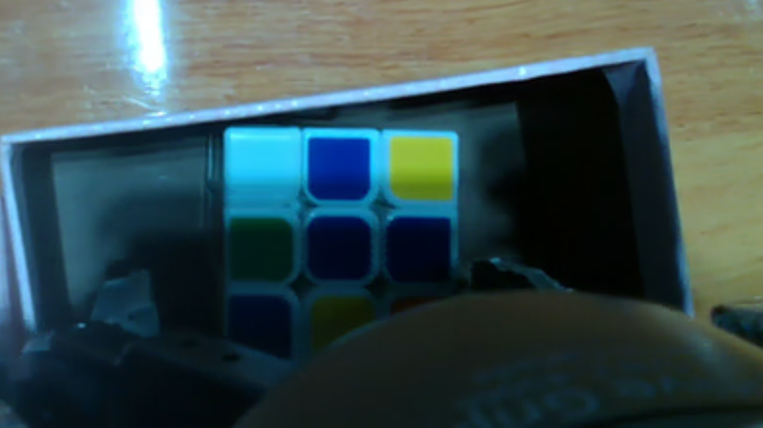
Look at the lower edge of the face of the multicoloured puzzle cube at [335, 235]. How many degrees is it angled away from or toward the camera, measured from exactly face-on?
away by 8°

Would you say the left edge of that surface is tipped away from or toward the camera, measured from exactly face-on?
toward

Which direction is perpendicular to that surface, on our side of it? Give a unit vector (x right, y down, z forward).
(0.25, 0.11, -0.96)

